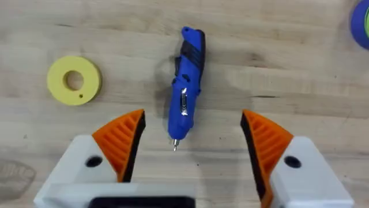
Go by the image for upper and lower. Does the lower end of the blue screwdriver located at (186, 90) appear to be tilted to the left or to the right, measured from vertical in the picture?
Left
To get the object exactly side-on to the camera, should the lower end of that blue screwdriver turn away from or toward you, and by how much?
Turn it 1° toward me
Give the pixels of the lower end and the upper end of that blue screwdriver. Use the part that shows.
(175, 151) and (196, 28)
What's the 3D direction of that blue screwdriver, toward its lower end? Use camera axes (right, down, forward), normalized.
(-0.17, 0.98, 0.08)
